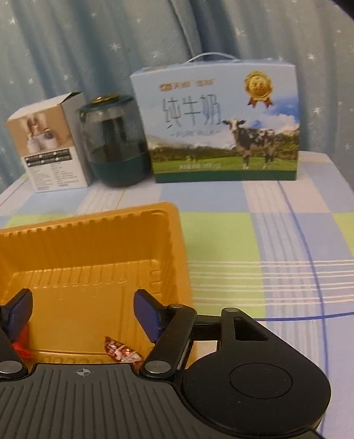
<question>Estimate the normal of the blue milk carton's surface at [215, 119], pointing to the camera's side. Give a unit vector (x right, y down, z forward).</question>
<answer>x=-0.10, y=0.59, z=-0.80</answer>
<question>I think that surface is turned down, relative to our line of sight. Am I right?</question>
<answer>yes</answer>
